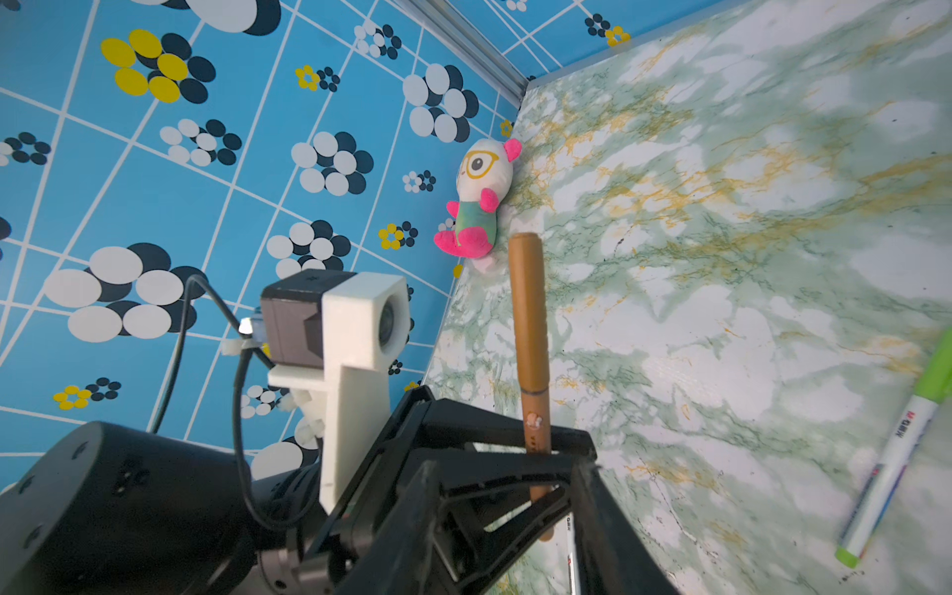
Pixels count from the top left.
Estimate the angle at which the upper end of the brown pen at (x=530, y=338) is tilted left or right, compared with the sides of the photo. Left by 4 deg
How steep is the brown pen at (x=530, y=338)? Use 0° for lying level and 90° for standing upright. 33 deg
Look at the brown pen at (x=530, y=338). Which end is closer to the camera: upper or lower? Upper
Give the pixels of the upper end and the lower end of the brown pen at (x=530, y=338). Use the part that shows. (x=523, y=232) and (x=538, y=453)
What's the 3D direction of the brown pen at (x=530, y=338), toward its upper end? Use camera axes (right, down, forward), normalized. [-0.12, -0.92, -0.38]
